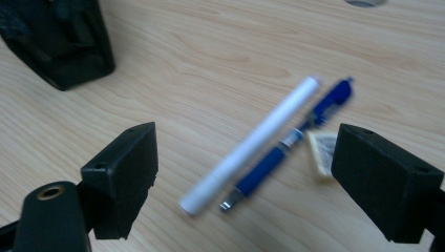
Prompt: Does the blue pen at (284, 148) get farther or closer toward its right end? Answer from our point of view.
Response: Farther.

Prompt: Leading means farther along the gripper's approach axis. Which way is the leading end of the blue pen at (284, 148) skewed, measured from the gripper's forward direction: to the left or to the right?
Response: To the right.

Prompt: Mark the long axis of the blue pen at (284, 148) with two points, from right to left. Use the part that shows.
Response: (353, 80) and (221, 209)

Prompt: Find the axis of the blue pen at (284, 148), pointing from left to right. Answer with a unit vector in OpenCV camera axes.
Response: [0.73, -0.59, 0.35]

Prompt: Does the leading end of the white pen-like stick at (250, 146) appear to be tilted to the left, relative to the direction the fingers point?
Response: Nope.

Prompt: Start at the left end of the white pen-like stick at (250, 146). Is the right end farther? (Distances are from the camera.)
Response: Yep.

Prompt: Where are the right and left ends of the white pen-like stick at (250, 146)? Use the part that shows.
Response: (317, 79) and (184, 211)

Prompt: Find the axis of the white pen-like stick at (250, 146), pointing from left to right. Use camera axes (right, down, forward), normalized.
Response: [0.70, -0.63, 0.34]

